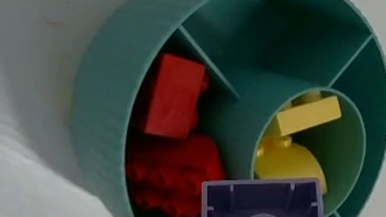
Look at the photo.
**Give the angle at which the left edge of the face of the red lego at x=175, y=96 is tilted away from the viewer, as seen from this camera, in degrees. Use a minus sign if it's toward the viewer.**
-28

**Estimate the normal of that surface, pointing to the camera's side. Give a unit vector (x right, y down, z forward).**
[0.49, 0.19, -0.85]

